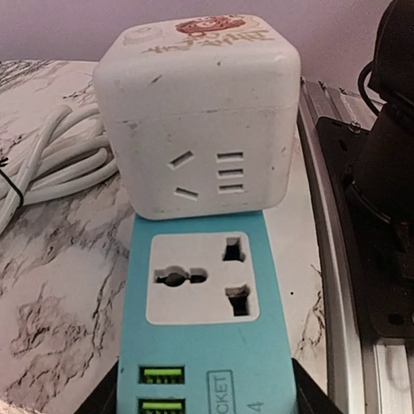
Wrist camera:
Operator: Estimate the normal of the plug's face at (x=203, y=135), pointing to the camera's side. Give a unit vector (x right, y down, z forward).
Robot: [0.06, 0.63, -0.77]
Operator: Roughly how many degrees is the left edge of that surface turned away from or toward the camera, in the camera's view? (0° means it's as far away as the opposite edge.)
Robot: Toward by 3 degrees
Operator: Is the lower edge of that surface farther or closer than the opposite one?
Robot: Farther
